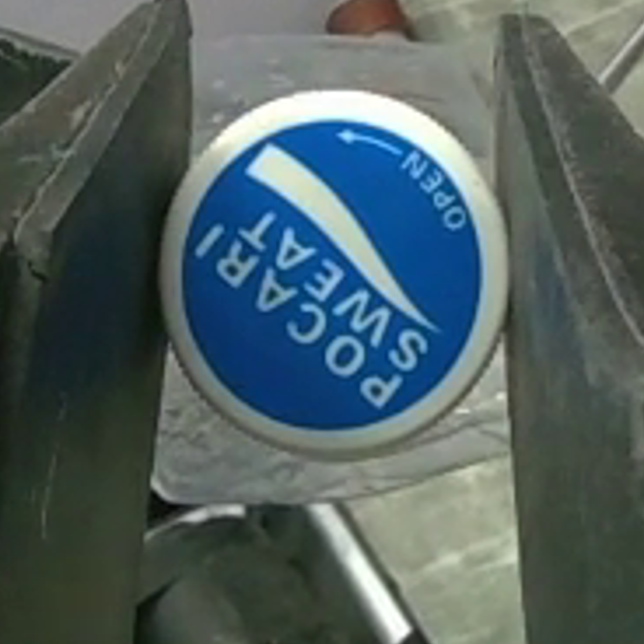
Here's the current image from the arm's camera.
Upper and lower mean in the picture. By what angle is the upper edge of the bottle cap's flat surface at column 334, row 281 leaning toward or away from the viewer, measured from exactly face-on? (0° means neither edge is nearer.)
toward the viewer by 6 deg
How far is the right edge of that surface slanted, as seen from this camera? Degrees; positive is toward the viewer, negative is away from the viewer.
2
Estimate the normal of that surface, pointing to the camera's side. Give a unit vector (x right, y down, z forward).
(-0.04, 0.13, -0.99)
